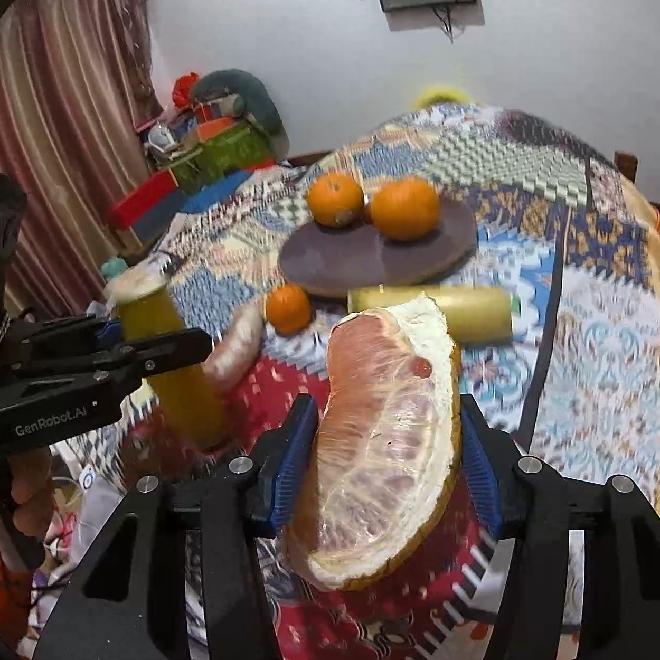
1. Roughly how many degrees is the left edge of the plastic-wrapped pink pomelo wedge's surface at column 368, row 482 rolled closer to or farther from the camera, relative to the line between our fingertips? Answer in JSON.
{"direction": "farther", "degrees": 13}
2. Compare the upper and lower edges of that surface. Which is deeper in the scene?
The upper edge
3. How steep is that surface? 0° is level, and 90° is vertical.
4 degrees
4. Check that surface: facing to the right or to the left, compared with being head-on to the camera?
Left
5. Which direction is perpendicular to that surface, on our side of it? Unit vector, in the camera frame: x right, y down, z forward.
(-0.33, -0.65, -0.69)
